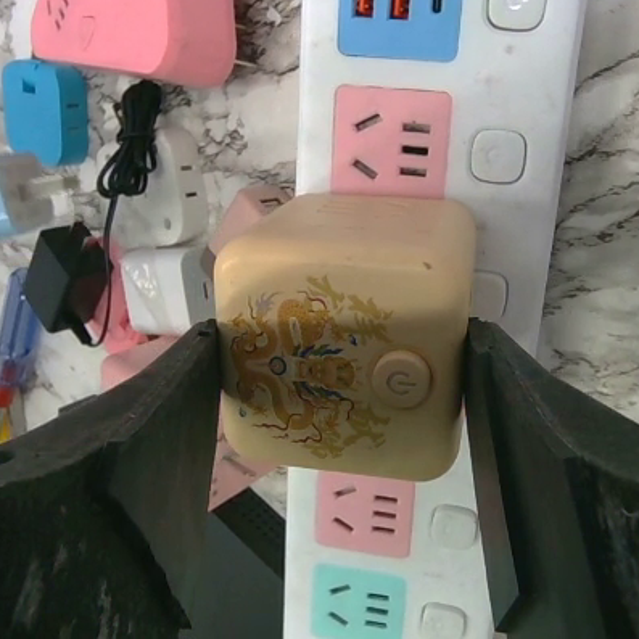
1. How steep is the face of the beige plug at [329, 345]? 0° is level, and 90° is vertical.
26 degrees.
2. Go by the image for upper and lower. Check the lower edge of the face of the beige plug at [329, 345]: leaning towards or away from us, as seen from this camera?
Away.
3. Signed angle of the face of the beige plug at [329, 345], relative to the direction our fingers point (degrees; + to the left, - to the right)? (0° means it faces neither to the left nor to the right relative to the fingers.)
10
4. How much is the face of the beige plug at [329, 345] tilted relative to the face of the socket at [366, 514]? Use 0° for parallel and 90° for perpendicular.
3 degrees.
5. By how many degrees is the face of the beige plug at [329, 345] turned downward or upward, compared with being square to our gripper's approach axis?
33 degrees up.
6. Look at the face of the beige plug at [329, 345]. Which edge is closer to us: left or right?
Right.
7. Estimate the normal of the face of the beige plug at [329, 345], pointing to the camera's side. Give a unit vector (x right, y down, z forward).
x=-0.25, y=0.37, z=-0.90
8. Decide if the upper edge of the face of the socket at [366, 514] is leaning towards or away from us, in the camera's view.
Towards.
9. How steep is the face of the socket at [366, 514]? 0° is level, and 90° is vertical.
24 degrees.
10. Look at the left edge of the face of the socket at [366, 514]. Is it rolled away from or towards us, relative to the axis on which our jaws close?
Away.
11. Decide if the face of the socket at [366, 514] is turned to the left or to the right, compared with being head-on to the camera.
Left.
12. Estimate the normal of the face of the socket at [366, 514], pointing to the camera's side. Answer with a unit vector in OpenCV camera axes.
x=-0.29, y=0.38, z=-0.88
